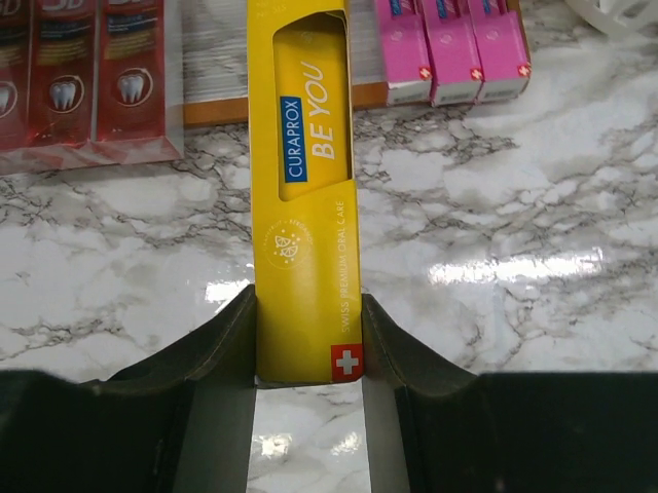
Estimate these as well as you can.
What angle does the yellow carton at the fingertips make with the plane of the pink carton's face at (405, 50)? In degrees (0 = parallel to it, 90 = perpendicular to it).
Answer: 0 degrees
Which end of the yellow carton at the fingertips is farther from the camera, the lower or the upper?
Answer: Upper
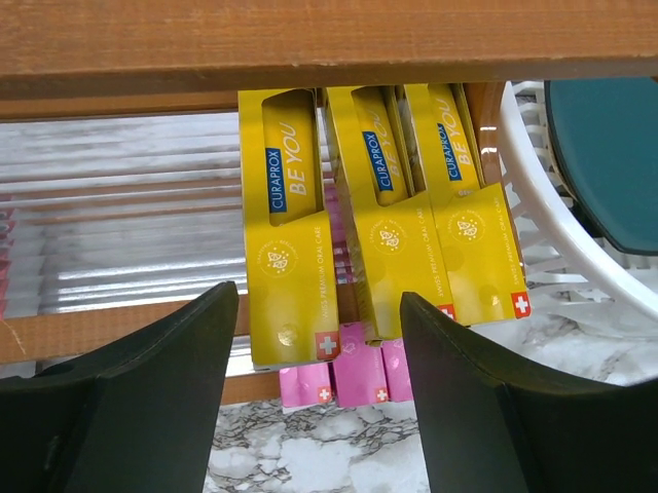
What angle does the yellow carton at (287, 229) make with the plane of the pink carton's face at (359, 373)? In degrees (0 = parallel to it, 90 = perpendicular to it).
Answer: 1 degree
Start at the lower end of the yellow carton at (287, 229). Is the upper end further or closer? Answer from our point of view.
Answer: Further
